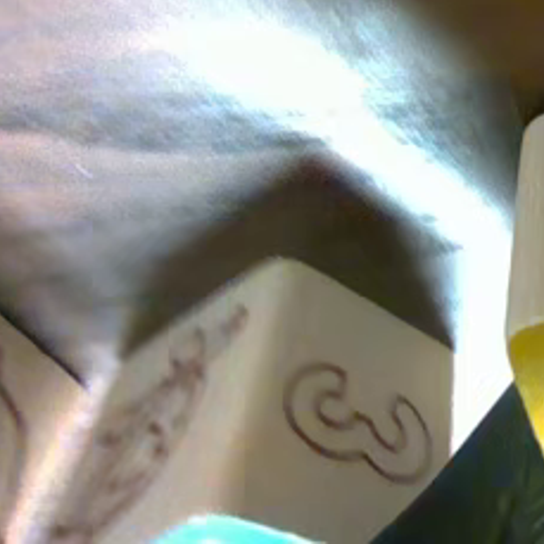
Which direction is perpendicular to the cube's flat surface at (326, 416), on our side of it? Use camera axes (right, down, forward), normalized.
(0.67, -0.40, -0.62)

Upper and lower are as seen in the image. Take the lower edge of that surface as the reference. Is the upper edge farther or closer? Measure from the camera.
Farther

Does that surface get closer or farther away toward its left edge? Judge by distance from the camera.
Closer

